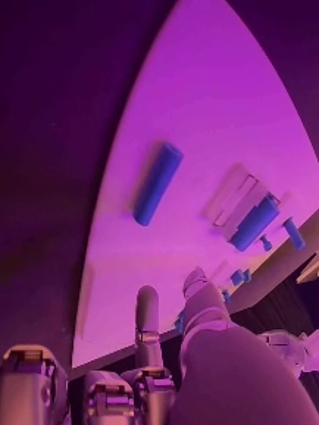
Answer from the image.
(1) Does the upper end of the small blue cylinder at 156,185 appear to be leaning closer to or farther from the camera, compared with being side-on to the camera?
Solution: closer
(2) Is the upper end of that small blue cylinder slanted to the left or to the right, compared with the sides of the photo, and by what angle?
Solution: right by 26°
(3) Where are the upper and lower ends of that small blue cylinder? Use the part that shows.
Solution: 175,147 and 138,223
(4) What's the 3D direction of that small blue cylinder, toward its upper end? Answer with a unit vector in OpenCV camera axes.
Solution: [0.47, -0.75, -0.46]
